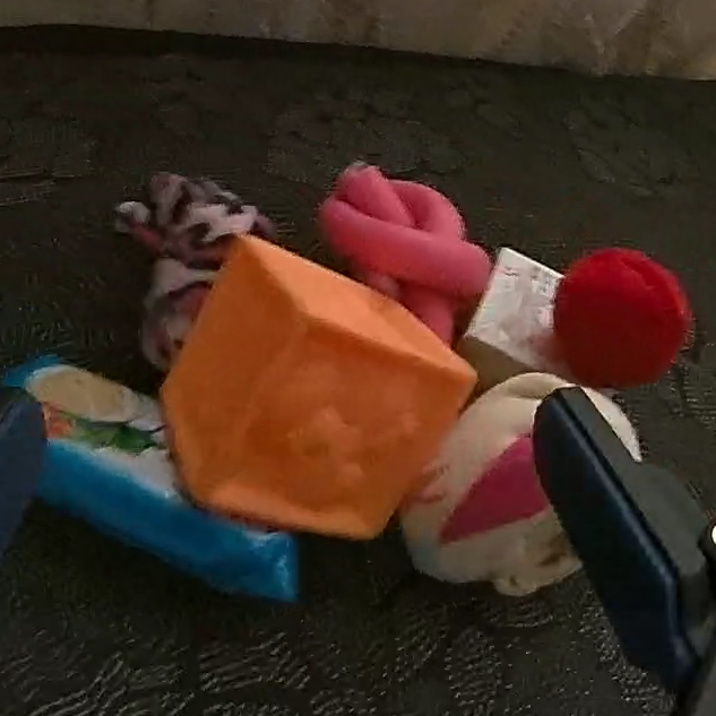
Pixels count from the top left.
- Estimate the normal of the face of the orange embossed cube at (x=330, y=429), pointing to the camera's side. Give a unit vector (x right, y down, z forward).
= x=0.37, y=0.44, z=-0.82
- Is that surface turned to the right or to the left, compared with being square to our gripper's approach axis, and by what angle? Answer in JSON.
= {"direction": "right", "degrees": 16}
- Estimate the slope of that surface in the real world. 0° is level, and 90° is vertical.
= 59°
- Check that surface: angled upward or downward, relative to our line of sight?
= down
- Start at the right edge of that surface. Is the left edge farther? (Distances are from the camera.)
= no
